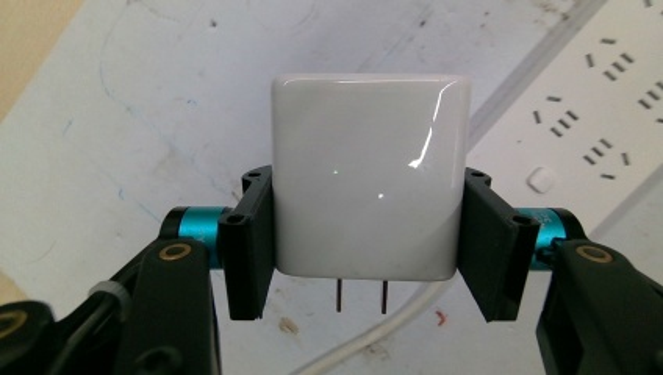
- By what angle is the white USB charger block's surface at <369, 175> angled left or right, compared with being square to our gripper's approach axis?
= 3 deg left
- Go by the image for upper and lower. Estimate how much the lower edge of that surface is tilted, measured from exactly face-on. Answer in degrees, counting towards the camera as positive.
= -9
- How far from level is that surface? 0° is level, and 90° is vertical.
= 8 deg
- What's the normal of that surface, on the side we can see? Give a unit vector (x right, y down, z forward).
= [-0.05, 0.19, -0.98]
